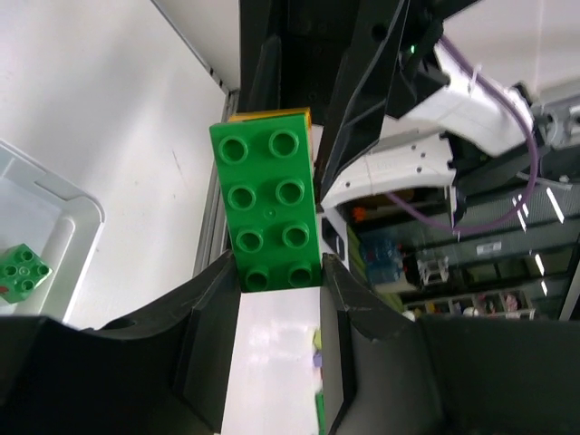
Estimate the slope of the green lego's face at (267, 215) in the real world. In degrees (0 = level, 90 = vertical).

72°

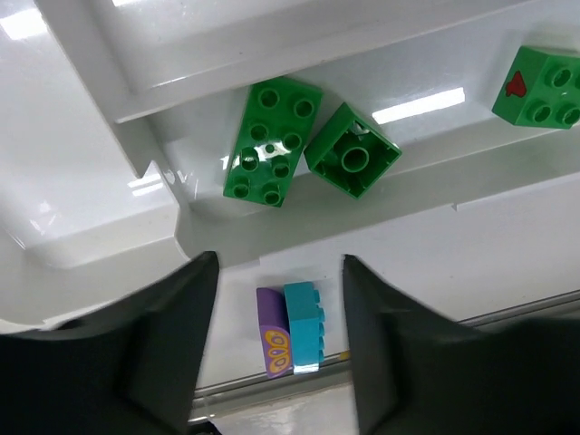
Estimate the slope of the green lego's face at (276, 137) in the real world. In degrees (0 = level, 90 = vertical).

4°

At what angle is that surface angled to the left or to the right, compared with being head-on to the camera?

To the right by 2°

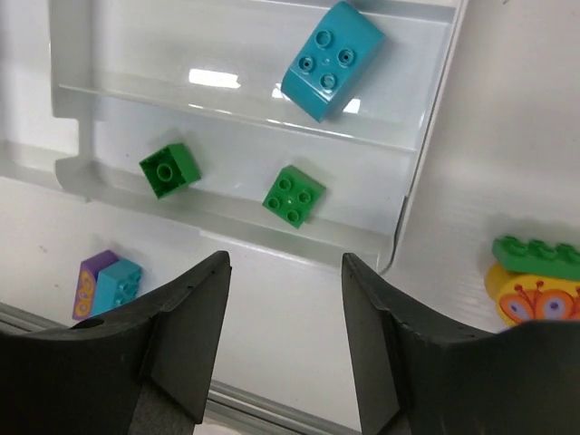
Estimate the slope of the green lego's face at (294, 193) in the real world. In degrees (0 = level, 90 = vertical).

4°

